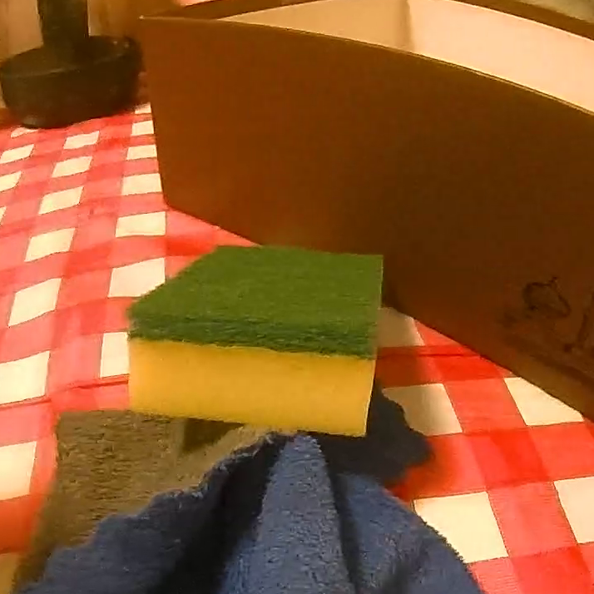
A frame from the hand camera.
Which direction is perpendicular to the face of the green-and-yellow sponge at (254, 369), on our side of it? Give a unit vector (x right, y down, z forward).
(-0.13, 0.12, -0.98)

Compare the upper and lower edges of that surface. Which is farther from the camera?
lower

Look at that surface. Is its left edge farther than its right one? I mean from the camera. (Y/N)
Y

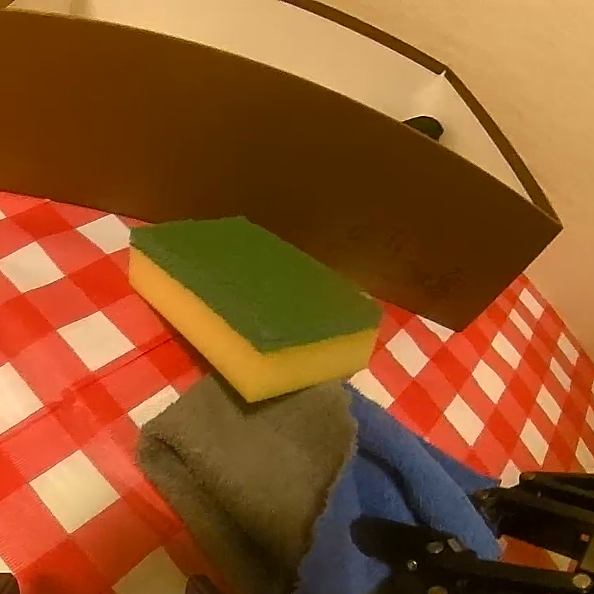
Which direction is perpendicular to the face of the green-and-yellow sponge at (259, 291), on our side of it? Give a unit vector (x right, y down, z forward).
(0.23, -0.82, -0.53)

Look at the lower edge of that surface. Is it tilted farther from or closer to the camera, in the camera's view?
closer

